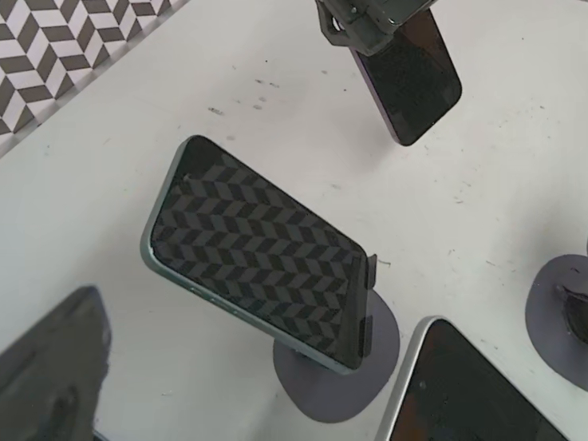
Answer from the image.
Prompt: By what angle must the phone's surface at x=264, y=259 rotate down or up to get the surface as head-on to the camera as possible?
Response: Turn it 16 degrees down

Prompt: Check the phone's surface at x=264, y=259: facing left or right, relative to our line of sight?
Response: Right

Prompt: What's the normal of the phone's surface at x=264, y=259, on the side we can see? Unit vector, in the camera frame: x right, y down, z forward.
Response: [0.68, -0.25, -0.68]

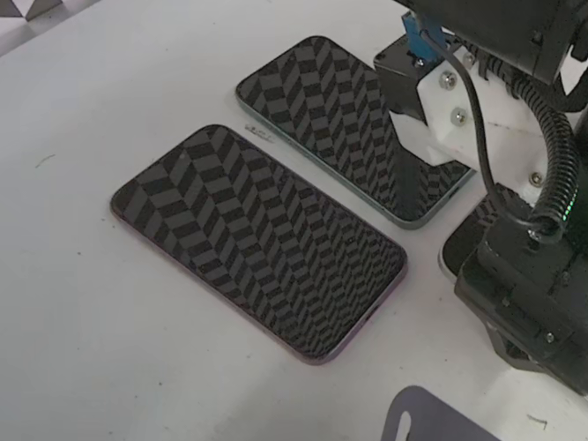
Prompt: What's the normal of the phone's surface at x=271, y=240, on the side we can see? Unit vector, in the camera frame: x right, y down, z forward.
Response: [-0.17, -0.52, -0.84]

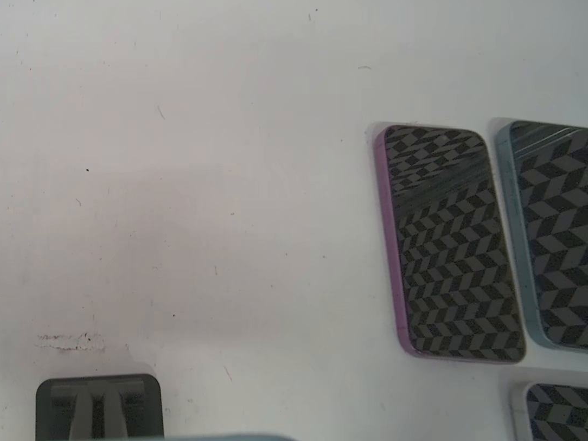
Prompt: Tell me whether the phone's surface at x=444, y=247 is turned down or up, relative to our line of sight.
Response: Up

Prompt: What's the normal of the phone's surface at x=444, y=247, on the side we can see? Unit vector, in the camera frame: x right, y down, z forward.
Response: [0.45, -0.34, -0.82]

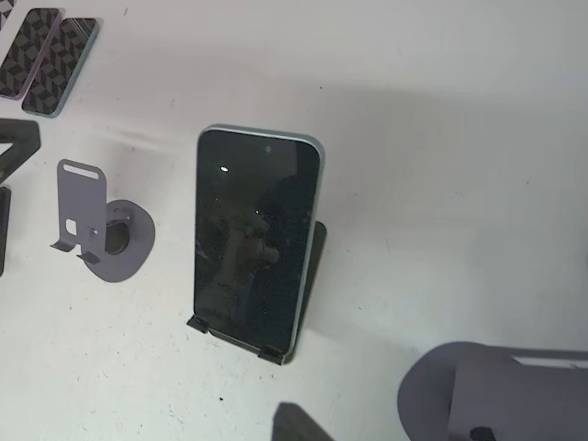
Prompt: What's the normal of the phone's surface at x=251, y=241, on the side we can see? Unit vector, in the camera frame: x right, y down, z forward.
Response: [-0.23, 0.46, -0.86]

